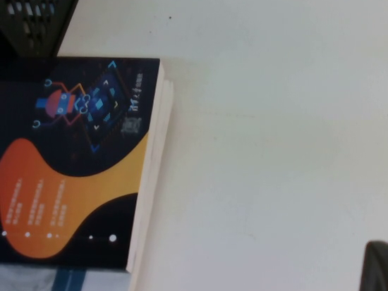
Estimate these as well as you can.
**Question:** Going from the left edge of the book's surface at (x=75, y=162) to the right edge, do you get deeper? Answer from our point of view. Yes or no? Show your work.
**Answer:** Normal (right, down, forward): x=-0.13, y=-0.48, z=-0.87
Result: no

